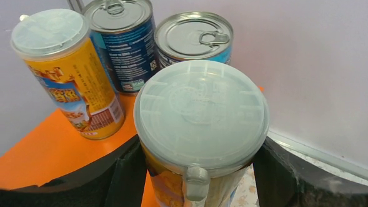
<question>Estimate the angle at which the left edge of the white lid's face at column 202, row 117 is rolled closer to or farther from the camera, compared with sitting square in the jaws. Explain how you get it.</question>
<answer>Normal (right, down, forward): (-0.02, -0.59, -0.81)
Line between the fingertips: (1.00, 0.00, -0.08)
Result: closer by 3 degrees</answer>
